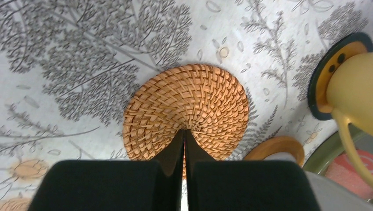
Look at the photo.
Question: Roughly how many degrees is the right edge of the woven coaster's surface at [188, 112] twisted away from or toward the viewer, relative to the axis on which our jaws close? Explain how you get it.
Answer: Normal (right, down, forward): [0.28, 0.36, -0.89]
Line between the fingertips: [1.00, 0.00, 0.00]
Result: away by 17 degrees

